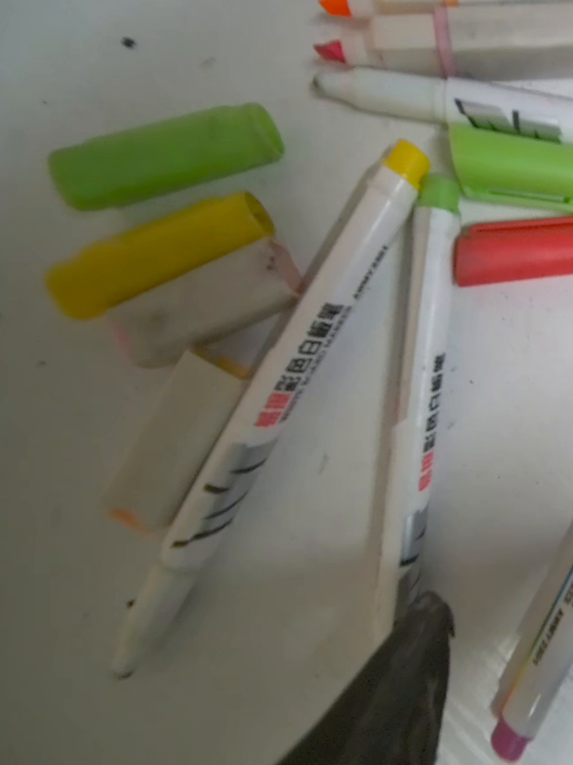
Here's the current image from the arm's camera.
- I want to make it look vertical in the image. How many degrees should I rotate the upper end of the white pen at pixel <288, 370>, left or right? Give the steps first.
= Ends: upper <415, 147>; lower <115, 675>
Result: Turn it left by 30 degrees
